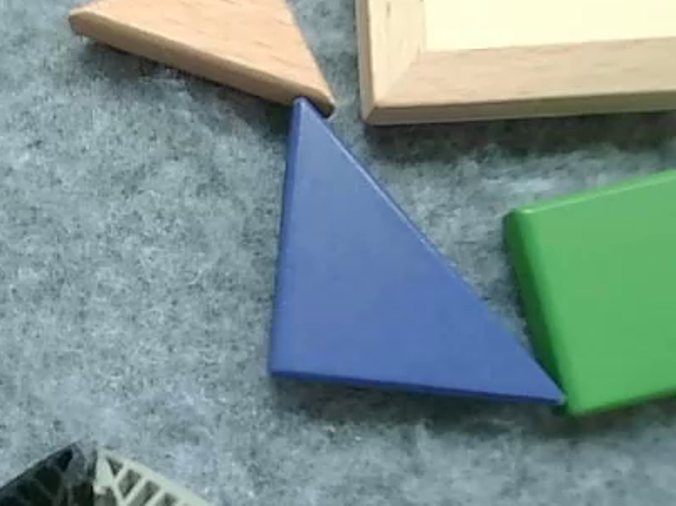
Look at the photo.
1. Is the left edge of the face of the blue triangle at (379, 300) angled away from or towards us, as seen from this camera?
towards us
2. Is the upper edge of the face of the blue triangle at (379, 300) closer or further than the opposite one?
further
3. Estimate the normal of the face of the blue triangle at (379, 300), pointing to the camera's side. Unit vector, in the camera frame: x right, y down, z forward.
(0.19, -0.21, -0.96)
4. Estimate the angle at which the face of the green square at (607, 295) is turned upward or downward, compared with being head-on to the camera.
upward by 8 deg
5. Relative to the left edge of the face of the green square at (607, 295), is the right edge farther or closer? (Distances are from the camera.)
farther
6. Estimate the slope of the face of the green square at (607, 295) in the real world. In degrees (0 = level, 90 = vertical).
4 deg
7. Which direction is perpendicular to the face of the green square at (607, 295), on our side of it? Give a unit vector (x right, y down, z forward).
(0.13, -0.19, -0.97)
